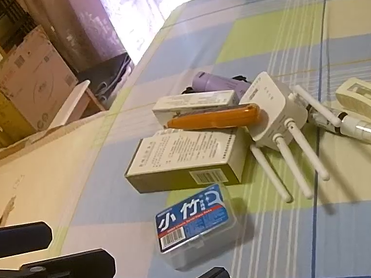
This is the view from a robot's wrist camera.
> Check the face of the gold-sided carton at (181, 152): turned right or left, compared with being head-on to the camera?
left
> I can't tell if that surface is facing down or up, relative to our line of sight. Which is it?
up
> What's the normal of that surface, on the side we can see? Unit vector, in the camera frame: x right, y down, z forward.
(-0.47, -0.68, -0.57)
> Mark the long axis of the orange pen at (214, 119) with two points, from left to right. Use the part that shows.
(165, 125) and (263, 115)
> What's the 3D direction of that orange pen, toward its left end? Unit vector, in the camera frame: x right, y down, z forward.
(-0.68, 0.04, 0.73)
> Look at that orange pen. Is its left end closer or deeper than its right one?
deeper
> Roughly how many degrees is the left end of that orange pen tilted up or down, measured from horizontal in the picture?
6° down
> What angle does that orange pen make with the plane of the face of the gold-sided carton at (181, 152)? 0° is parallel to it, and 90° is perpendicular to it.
7°
